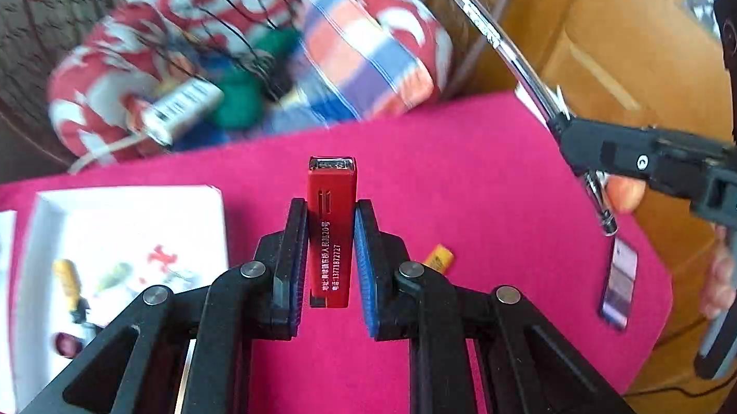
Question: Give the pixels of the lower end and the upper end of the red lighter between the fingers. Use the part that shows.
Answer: (x=328, y=308) and (x=335, y=156)

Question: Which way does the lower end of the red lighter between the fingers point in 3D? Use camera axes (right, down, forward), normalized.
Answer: x=-0.09, y=0.81, z=0.58

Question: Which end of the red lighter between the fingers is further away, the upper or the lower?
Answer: lower

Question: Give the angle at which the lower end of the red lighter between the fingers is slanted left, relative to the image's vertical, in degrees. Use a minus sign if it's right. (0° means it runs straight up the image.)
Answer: 3

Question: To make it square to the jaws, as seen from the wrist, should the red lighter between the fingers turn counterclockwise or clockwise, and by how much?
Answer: turn it counterclockwise by 1°

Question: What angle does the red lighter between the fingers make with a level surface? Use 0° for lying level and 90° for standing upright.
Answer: 66°

